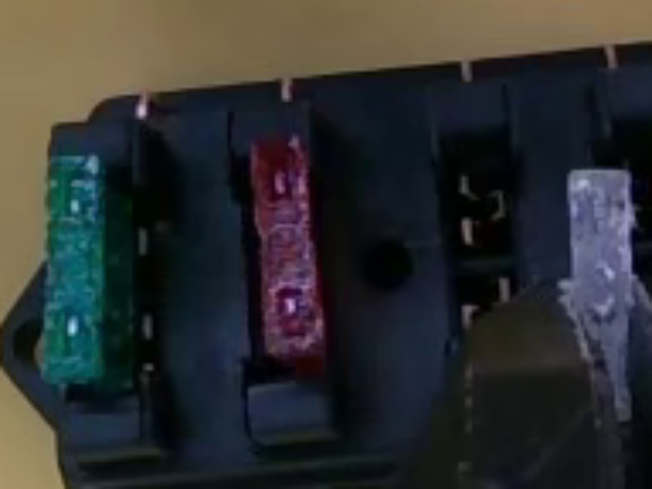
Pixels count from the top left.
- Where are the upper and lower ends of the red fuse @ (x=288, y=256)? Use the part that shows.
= (x=279, y=136) and (x=297, y=377)
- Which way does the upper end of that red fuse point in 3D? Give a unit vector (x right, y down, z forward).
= x=-0.08, y=-0.97, z=0.24
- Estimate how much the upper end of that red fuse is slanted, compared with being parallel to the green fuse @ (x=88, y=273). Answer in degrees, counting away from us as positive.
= -1
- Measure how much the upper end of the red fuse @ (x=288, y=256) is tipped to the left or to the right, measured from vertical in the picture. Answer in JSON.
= {"direction": "left", "degrees": 4}
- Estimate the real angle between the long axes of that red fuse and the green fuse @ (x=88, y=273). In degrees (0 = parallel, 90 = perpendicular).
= 2°
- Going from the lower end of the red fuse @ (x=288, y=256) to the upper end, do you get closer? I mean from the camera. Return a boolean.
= false
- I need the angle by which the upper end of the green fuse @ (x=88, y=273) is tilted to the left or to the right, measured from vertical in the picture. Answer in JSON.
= {"direction": "none", "degrees": 0}
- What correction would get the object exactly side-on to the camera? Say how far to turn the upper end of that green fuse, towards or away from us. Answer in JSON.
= {"turn": "towards", "degrees": 14}
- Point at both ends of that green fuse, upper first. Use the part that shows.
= (x=89, y=157) and (x=87, y=391)
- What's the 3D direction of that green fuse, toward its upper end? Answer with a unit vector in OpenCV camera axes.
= x=-0.04, y=-0.97, z=0.26
